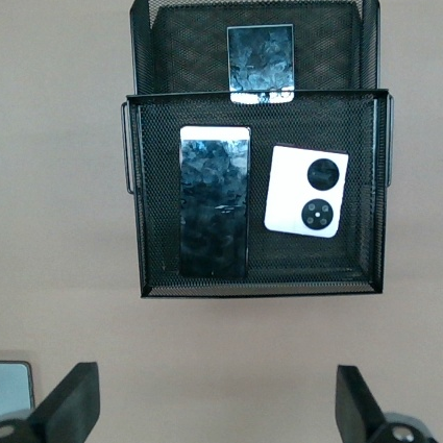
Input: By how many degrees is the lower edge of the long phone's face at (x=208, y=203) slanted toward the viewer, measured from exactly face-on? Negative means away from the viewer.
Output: -7
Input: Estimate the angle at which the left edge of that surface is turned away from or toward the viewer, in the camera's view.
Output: 7° away
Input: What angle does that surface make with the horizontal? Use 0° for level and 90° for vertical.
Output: 2°
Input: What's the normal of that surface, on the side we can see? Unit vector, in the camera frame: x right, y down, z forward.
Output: (-0.09, 0.16, -0.98)
